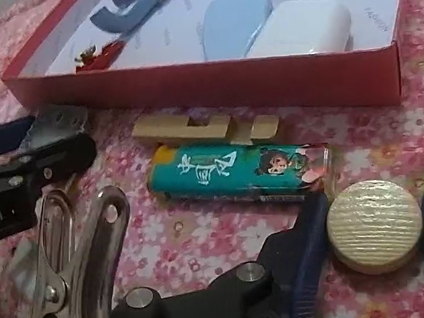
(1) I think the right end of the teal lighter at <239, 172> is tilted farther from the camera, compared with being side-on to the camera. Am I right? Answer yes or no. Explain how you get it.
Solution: Ends: right <331, 170>; left <148, 172>
Axis, left to right (right, down, forward): [0.87, -0.02, -0.49]
Result: No
